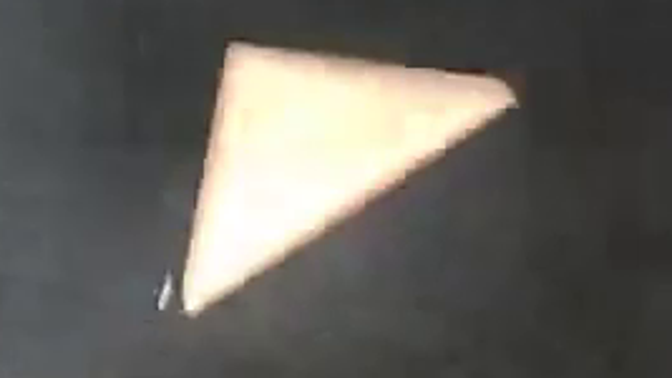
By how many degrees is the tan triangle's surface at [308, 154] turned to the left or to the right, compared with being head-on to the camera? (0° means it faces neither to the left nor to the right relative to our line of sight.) right by 13°
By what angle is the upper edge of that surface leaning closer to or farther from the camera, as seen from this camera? closer by 20°
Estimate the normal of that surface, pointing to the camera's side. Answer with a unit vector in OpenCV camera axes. (0.23, 0.36, -0.90)
